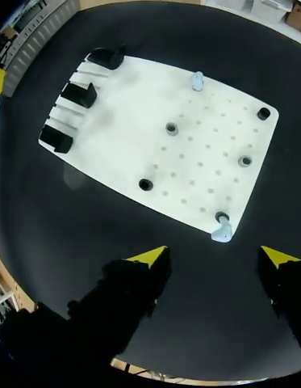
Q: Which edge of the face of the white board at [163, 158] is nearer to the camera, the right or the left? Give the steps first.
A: Normal (right, down, forward): (-0.25, 0.03, -0.97)
Result: Right
